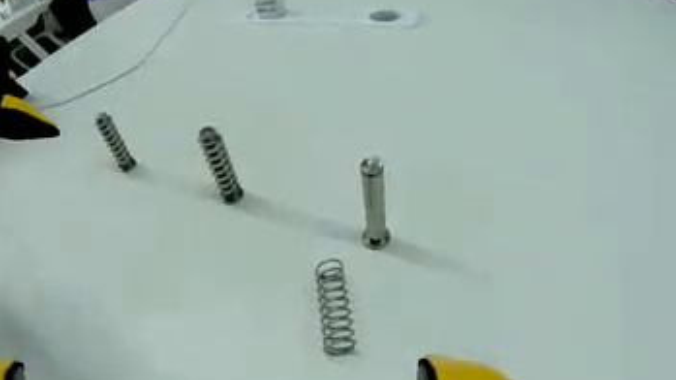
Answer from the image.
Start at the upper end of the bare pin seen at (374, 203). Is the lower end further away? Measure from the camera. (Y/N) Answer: Y
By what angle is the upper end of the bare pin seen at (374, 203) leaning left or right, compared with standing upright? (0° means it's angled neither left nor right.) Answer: 0°
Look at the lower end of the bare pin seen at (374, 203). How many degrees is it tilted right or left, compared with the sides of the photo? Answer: 4° right
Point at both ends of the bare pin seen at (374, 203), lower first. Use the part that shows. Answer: (376, 249) and (370, 157)
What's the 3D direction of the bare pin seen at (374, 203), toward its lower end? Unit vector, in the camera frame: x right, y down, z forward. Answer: (0.11, 0.71, 0.70)
